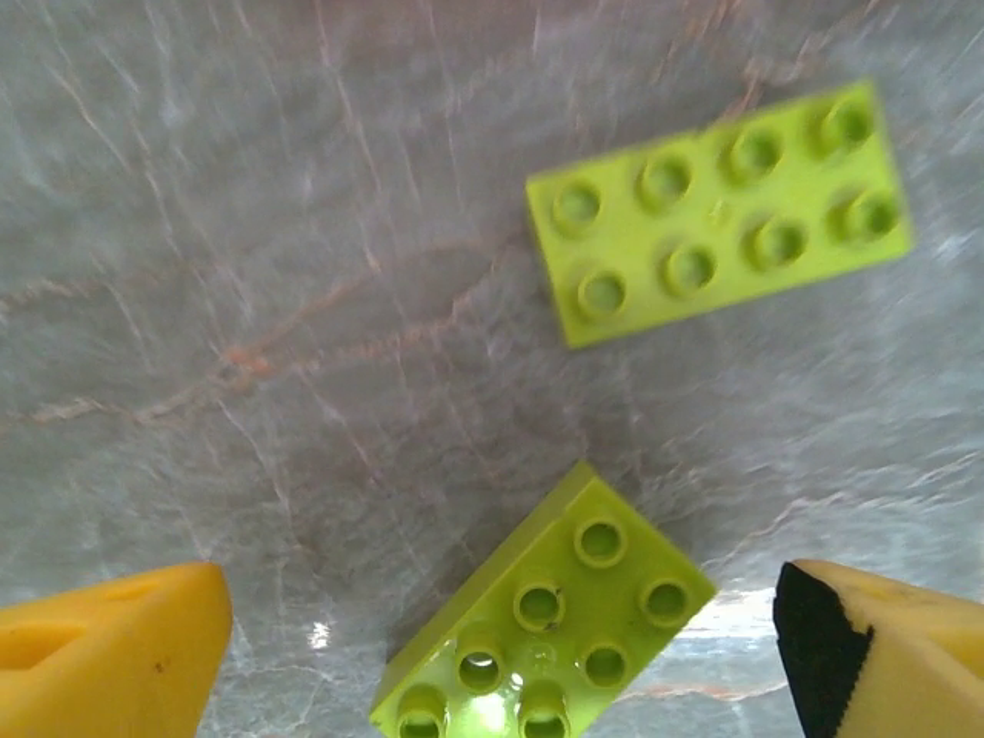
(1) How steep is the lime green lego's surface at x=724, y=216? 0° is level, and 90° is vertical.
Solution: 0 degrees
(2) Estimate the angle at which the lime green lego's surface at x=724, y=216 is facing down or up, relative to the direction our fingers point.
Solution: up by 24 degrees
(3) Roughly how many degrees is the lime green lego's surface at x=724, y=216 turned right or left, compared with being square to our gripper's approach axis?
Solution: left by 1 degree
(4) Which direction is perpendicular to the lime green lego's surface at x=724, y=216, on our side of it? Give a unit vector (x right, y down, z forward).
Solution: [-0.03, 0.03, -1.00]
